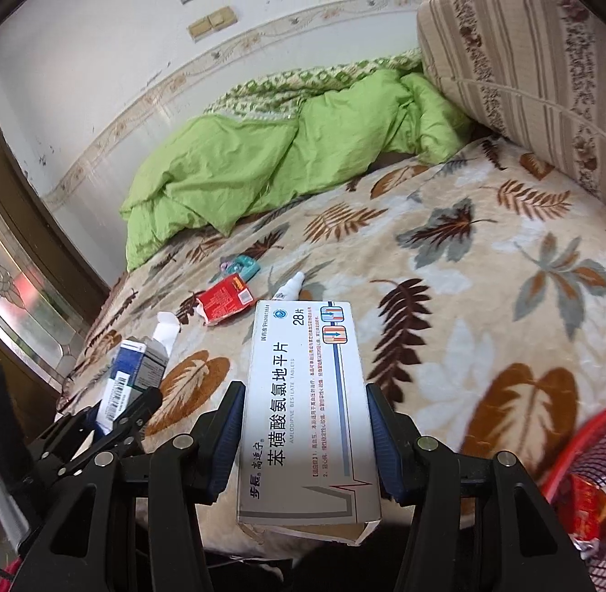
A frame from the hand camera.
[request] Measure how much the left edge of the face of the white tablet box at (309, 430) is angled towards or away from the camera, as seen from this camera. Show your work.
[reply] Normal (right, down, forward): [0.01, -0.73, -0.68]
Result: 2° towards the camera
